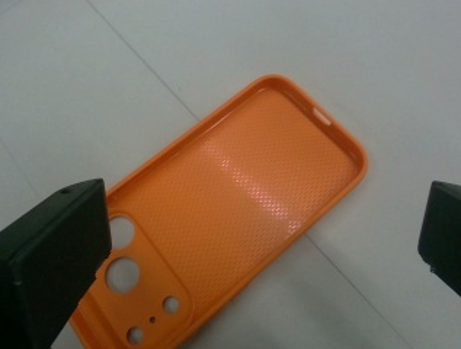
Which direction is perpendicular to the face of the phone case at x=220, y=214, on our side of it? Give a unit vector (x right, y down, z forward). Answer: [-0.05, -0.30, -0.95]
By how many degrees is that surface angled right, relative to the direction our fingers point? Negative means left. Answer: -4
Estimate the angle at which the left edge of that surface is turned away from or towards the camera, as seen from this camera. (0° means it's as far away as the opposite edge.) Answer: 5 deg away from the camera
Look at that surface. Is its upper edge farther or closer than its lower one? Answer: farther
